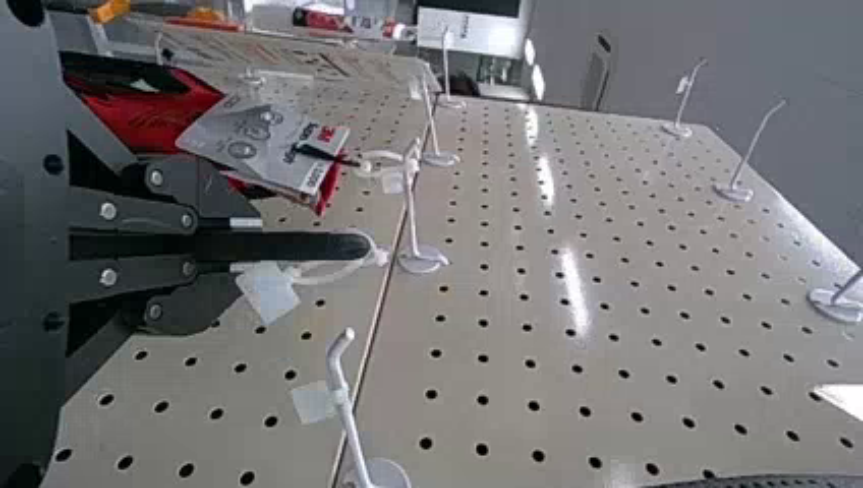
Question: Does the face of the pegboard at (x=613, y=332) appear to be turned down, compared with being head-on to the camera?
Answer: No

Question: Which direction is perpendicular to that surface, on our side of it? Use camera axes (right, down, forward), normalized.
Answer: [0.07, -0.79, -0.61]

